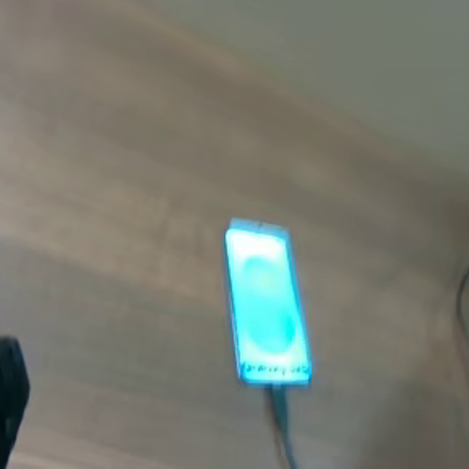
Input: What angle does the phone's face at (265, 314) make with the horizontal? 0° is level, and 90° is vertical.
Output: 1°.
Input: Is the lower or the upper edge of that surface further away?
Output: Upper.
